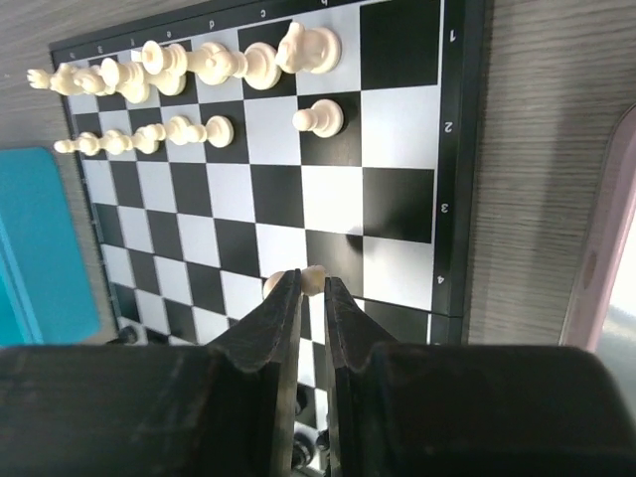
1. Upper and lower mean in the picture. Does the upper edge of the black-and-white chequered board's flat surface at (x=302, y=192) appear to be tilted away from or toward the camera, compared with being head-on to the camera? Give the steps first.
Normal (right, down, forward): (-0.51, 0.28, -0.81)
Result: Toward
